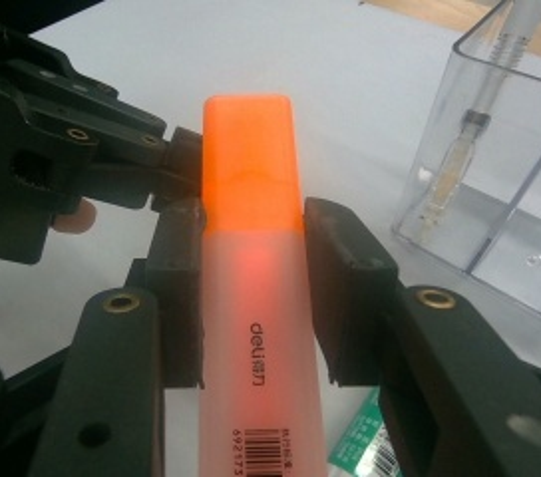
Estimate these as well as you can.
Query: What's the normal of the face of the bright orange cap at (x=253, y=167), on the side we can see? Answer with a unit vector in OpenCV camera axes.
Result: [0.10, -0.35, -0.93]
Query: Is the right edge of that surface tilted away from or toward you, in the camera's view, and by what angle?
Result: 4° away
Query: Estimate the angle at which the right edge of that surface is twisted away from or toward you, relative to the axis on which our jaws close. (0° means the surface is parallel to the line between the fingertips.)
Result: 1° toward
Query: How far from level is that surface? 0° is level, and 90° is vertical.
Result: 18°
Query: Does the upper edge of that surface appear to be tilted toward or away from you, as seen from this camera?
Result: Away
